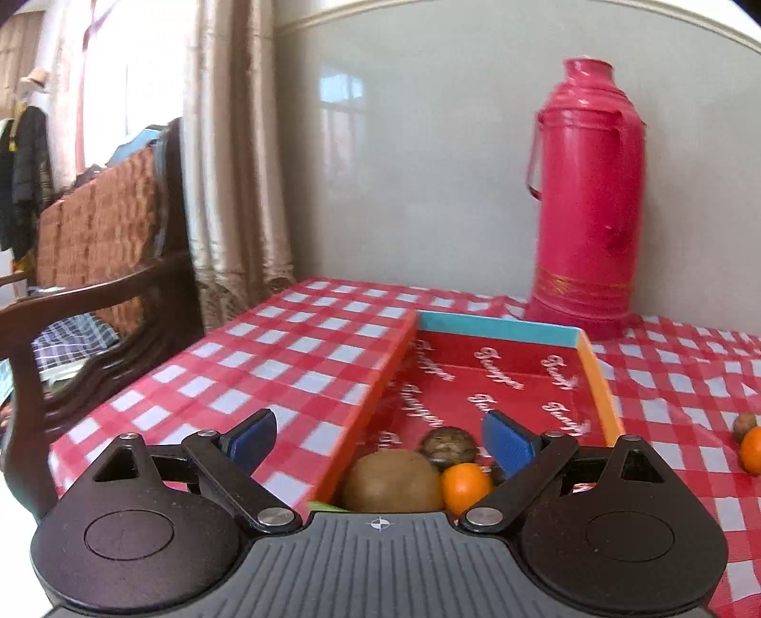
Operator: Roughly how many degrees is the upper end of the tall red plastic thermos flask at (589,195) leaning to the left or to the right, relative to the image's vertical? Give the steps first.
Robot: Ends: upper (582,57); lower (574,334)
Result: 2° right
